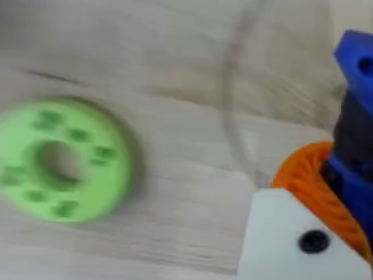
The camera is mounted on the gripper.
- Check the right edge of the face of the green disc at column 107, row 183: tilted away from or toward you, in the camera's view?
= toward
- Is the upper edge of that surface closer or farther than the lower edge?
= closer
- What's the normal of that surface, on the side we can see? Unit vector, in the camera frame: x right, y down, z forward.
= (-0.29, 0.32, -0.90)
